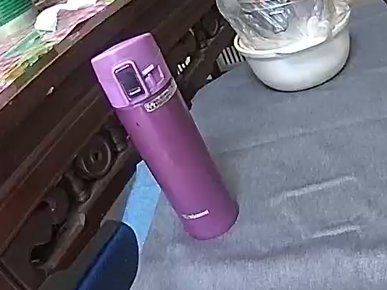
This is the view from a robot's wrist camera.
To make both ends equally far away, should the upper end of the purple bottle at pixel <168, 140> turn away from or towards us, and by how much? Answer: turn it 30° away from us
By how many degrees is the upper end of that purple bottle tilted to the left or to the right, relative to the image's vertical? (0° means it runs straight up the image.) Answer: 28° left
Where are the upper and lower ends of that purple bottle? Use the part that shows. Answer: <120, 43> and <221, 234>
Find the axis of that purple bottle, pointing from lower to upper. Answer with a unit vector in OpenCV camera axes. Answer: [-0.39, -0.77, -0.51]
